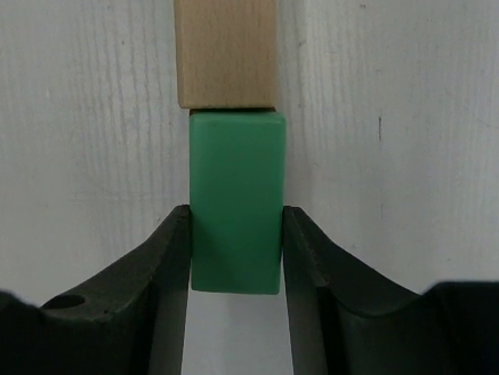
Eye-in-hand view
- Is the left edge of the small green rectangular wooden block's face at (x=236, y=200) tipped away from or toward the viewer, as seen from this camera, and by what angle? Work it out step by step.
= Normal (right, down, forward): [0.05, 0.26, -0.97]
Result: 1 degree toward
